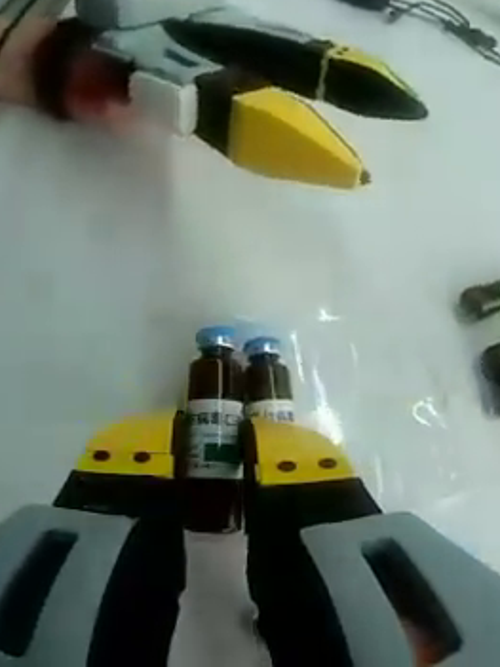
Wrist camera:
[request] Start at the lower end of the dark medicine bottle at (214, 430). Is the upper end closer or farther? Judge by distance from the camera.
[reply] farther
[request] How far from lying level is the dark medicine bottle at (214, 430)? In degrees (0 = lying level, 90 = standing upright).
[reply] 9 deg
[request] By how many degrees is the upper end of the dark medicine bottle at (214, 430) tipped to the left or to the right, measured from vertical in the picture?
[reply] 0 deg
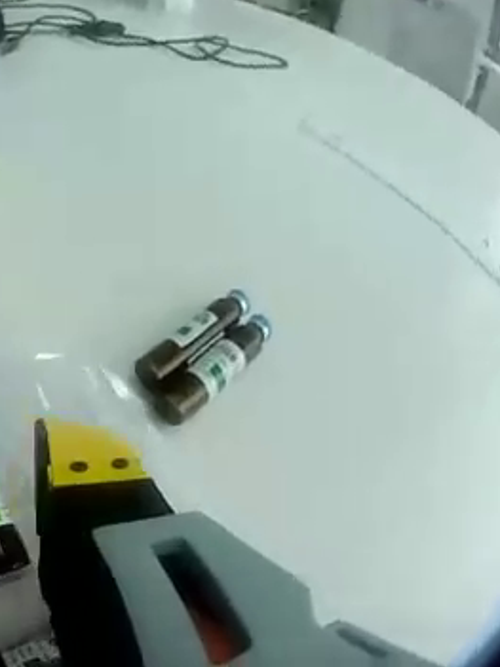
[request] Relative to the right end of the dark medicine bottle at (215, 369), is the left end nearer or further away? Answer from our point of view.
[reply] nearer
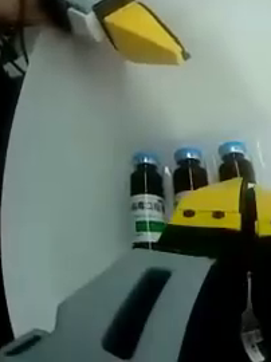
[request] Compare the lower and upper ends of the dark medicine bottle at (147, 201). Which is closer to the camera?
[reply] lower
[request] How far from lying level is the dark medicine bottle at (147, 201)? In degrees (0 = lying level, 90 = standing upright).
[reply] 6 deg
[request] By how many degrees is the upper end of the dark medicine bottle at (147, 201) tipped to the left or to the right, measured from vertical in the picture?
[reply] 1 deg left
